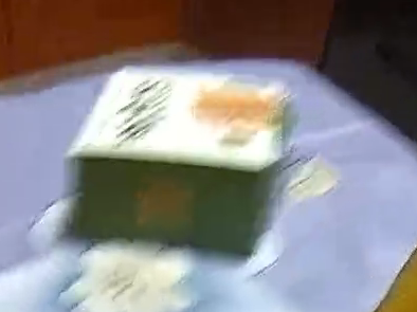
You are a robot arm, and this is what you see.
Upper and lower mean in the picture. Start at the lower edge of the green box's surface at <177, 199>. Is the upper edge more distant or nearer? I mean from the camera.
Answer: nearer
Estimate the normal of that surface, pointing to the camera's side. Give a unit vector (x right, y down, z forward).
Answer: x=-0.08, y=0.53, z=-0.84
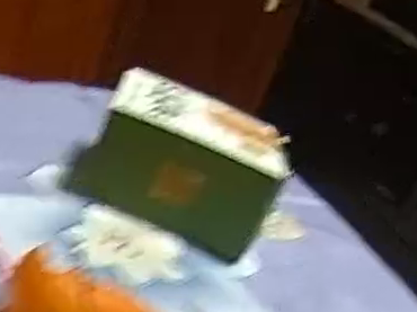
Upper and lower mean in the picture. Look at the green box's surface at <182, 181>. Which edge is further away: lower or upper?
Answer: the lower edge
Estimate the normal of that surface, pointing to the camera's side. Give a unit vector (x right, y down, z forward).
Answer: x=-0.02, y=0.33, z=-0.94
